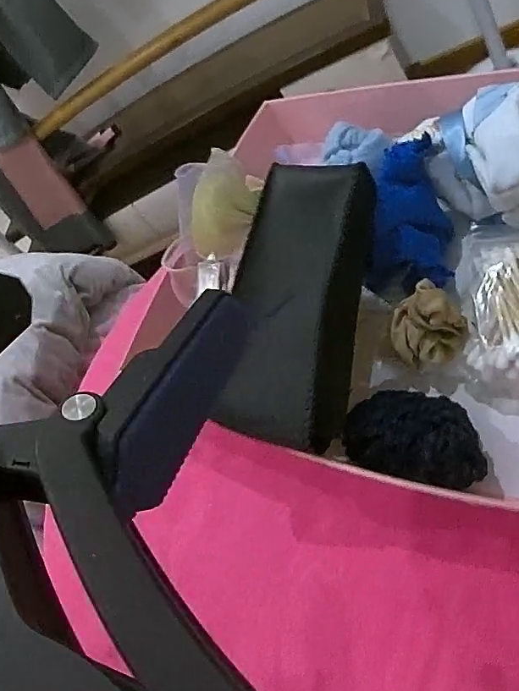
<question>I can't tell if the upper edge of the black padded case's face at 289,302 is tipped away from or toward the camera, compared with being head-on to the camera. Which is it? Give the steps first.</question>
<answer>Normal (right, down, forward): (-0.51, -0.28, -0.81)
Result: Away from the camera</answer>
